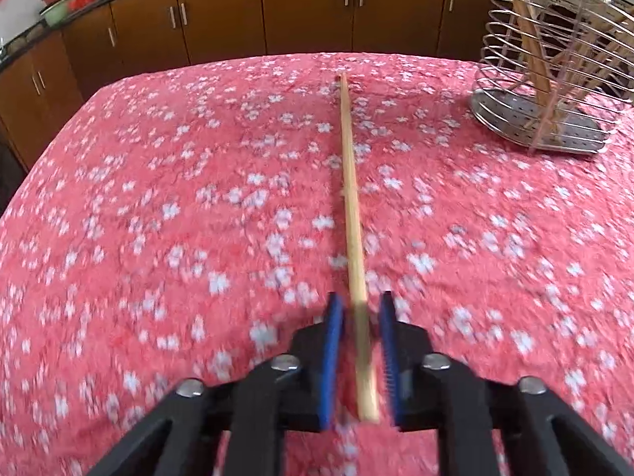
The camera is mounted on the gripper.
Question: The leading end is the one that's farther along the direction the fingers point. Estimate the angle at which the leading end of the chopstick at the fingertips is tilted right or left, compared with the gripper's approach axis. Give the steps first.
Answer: Ends: upper (342, 72); lower (369, 422)
Axis, lower to upper (right, down, forward): x=0.02, y=-0.79, z=0.61
Fingers: x=0.13, y=-0.31, z=0.94
Result: 5° left

